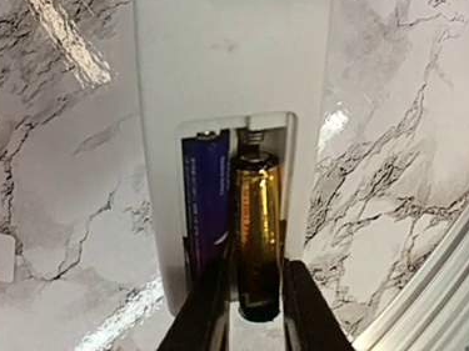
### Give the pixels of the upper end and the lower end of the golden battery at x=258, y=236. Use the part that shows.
x=256, y=151 and x=260, y=321

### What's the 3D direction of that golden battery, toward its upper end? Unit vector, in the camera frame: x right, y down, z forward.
x=-0.04, y=-0.89, z=-0.45

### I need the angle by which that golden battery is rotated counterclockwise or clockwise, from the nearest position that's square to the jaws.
0 degrees.

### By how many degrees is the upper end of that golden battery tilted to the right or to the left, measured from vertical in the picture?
1 degree to the left.

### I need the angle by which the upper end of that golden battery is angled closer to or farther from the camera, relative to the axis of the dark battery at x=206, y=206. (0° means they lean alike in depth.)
7 degrees farther from the camera.

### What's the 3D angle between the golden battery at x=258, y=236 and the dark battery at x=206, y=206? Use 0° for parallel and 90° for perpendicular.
9 degrees.

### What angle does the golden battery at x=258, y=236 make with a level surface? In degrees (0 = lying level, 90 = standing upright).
16 degrees.

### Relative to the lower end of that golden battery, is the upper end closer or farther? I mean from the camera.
Closer.

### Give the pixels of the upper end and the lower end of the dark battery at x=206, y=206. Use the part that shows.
x=207, y=131 and x=206, y=282

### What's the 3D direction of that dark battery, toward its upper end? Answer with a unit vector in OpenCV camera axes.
x=0.05, y=-0.82, z=-0.57

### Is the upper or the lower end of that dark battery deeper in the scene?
The lower end.

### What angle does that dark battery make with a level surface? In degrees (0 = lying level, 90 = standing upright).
25 degrees.

